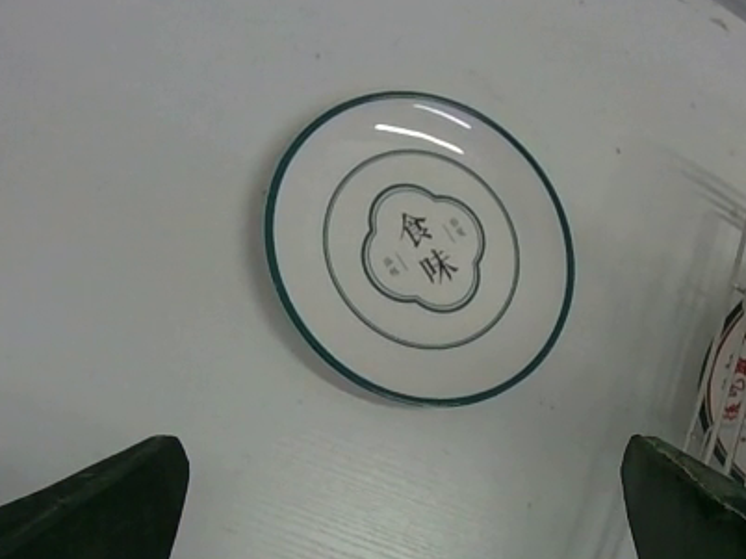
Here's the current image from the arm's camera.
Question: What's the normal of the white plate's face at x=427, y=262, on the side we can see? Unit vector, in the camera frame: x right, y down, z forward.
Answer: [0.24, -0.31, -0.92]

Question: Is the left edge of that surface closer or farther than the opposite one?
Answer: Closer.

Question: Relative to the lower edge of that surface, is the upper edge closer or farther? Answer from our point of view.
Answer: Farther.

